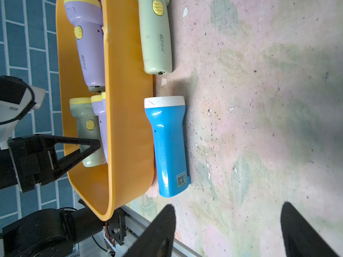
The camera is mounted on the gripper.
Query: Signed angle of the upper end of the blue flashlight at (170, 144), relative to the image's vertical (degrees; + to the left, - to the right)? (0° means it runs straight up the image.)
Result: 7
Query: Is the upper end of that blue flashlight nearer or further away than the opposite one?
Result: nearer
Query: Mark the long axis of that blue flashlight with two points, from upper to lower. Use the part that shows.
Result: (164, 96) and (176, 195)
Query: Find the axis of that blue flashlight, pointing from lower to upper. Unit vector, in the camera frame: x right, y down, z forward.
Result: x=-0.13, y=-0.97, z=-0.20
